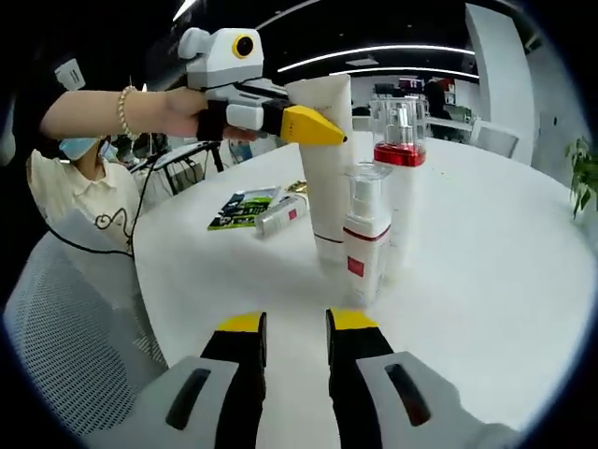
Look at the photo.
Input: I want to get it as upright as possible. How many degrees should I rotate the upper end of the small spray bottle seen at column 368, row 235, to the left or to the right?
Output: 0°.
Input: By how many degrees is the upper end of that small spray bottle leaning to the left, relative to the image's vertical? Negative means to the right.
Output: -3
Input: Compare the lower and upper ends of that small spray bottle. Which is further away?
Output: The lower end.
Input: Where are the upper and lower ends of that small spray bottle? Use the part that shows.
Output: column 368, row 163 and column 361, row 306
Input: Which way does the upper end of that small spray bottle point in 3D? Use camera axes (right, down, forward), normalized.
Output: [-0.13, -0.89, -0.44]
